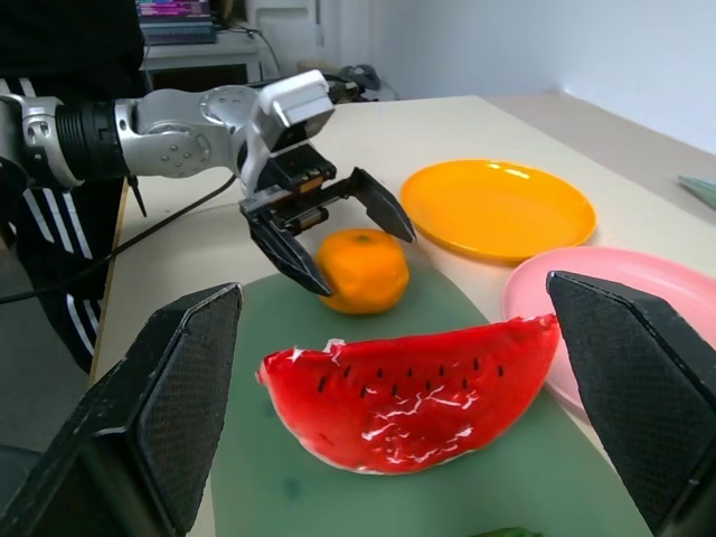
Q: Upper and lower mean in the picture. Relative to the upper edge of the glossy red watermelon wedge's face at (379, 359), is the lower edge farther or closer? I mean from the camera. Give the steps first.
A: Normal (right, down, forward): [0.25, 0.28, -0.93]
Result: Farther.
